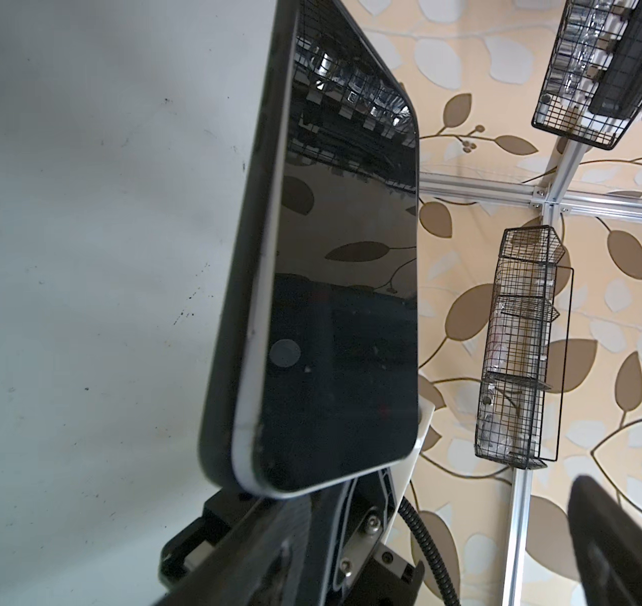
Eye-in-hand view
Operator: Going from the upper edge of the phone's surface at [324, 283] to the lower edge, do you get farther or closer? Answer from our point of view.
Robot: Closer
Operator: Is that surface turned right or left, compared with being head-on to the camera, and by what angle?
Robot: 41° right
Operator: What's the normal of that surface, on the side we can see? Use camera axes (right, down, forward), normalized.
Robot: [0.64, -0.11, -0.76]
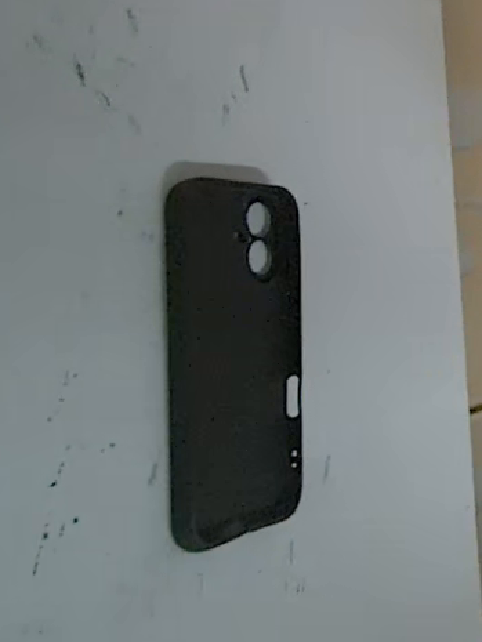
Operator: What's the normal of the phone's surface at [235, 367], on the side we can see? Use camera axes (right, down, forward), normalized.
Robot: [0.81, -0.10, -0.58]
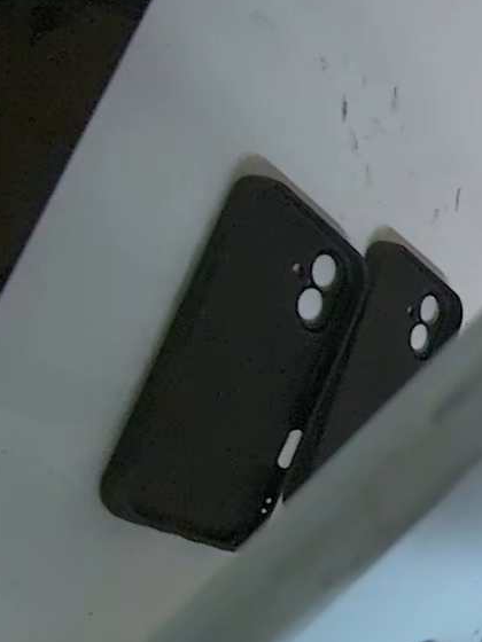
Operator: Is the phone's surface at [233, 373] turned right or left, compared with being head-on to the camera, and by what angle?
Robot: 49° right
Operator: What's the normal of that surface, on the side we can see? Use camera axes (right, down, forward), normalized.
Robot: [0.75, 0.13, -0.65]
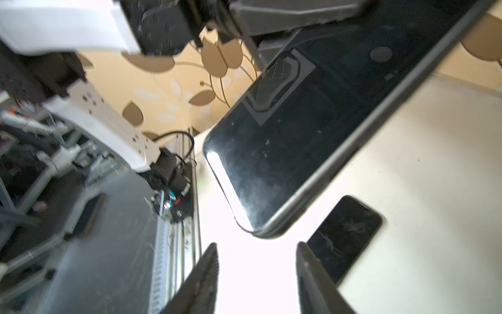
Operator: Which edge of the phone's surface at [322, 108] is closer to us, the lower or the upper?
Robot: The lower edge
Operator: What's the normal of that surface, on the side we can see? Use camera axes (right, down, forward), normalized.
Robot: [-0.53, -0.38, -0.76]
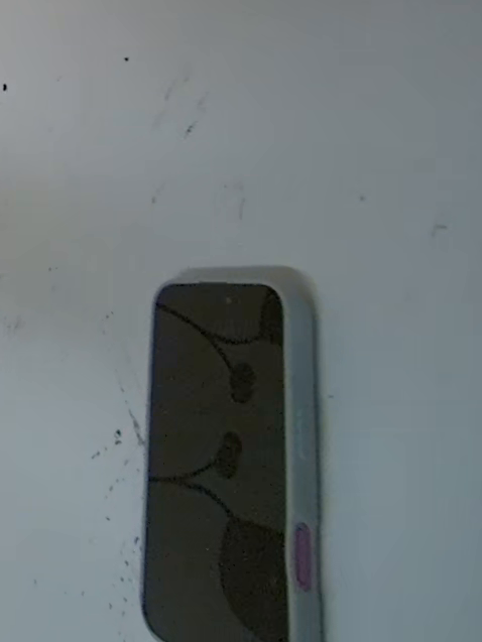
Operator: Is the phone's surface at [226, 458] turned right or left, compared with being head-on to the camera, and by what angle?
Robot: 48° left
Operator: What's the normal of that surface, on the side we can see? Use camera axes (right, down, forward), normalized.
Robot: [-0.73, -0.20, -0.65]
